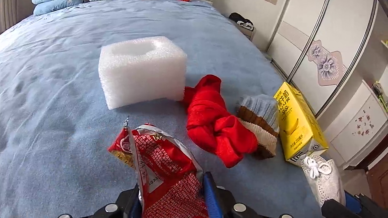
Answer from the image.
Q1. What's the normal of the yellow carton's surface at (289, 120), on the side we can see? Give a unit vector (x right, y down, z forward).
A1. (-0.93, -0.36, -0.08)

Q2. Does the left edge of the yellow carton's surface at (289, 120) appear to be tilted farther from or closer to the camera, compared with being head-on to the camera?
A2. Farther from the camera

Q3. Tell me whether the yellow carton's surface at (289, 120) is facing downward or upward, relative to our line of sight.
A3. Upward

